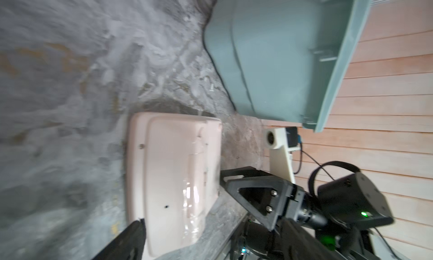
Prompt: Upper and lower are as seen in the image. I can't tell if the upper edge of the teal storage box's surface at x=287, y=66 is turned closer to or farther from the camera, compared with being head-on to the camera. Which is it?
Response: Closer.

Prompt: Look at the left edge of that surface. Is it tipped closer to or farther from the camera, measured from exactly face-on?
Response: Farther.

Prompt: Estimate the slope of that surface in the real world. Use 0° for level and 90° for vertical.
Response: 81 deg.

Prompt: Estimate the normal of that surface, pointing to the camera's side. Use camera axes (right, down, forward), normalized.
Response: x=-0.40, y=0.85, z=-0.33

